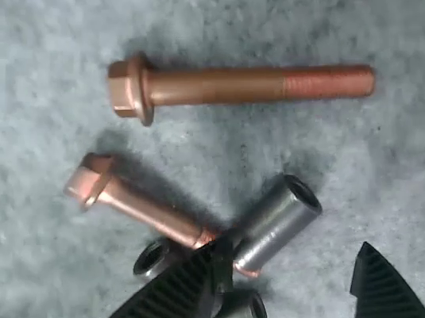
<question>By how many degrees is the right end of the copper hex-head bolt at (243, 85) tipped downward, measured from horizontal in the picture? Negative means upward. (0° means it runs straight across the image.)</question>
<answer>-3</answer>
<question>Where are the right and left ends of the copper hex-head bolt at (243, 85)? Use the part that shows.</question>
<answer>(374, 79) and (109, 91)</answer>
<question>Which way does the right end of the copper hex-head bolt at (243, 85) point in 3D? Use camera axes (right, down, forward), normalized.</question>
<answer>(1.00, -0.08, 0.00)</answer>
